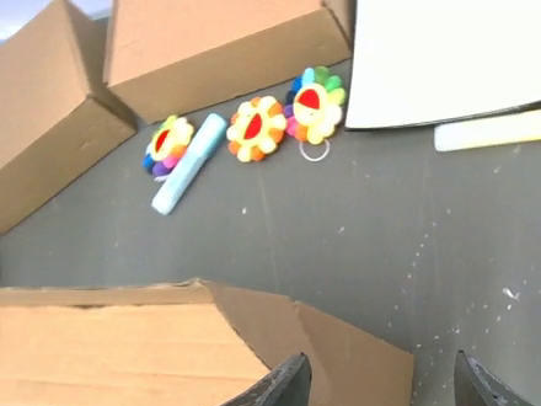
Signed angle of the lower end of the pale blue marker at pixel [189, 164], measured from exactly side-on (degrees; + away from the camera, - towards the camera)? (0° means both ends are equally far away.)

4

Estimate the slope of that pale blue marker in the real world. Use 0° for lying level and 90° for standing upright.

2°

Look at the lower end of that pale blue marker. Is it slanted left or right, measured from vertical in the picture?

Left

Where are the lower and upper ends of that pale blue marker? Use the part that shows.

[158, 211] and [221, 117]

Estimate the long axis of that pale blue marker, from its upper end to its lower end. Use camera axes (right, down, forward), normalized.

[-0.57, 0.82, 0.04]

